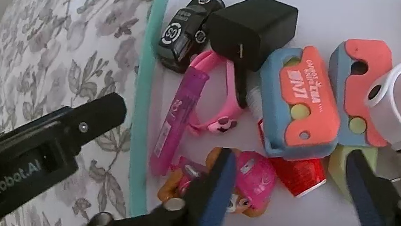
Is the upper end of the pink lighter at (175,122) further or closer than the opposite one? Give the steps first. Ends: upper (198,69); lower (156,175)
Axis, lower to upper (right, down, forward): [0.40, -0.90, -0.20]
Result: closer
